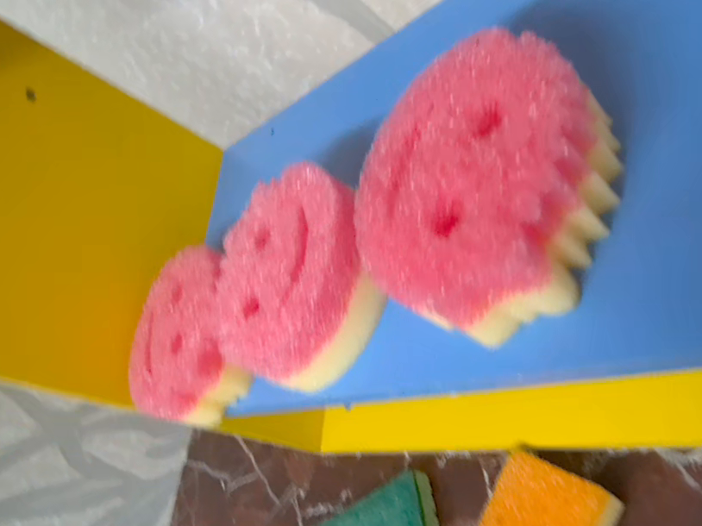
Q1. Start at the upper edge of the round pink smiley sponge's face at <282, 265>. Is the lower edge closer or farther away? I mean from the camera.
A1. closer

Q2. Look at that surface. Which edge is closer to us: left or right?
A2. the right edge

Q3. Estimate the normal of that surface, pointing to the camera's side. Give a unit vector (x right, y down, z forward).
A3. [-0.74, -0.34, -0.58]

